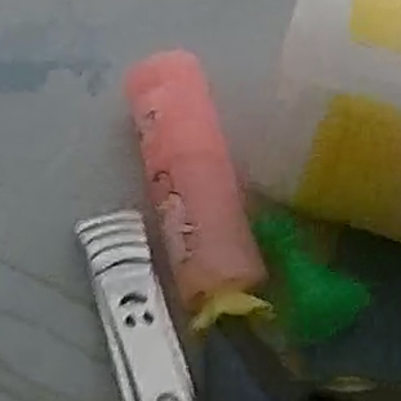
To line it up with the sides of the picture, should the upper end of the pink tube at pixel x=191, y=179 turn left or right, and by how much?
Turn it 15 degrees right.
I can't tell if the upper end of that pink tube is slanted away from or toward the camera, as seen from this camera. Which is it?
Away from the camera.
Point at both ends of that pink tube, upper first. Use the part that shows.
x=157, y=53 and x=224, y=306
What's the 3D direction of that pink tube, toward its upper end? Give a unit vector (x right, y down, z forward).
x=-0.22, y=-0.80, z=0.56
